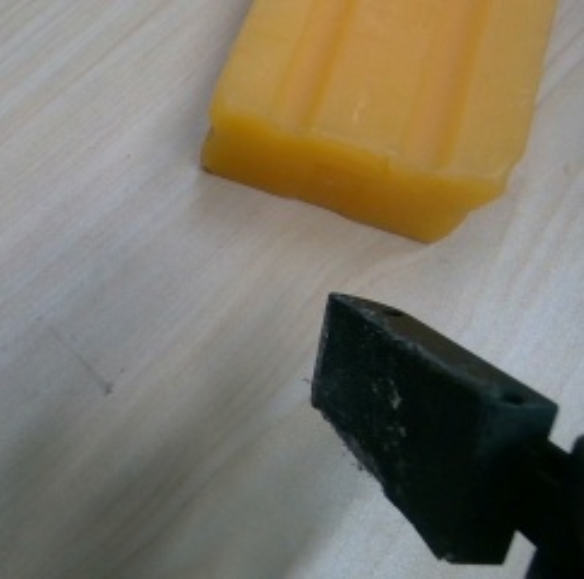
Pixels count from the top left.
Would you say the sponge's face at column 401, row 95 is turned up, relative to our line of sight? Yep.
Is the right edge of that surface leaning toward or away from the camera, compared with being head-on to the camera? Away.
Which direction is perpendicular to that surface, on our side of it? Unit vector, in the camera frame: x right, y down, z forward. x=0.28, y=-0.32, z=-0.91
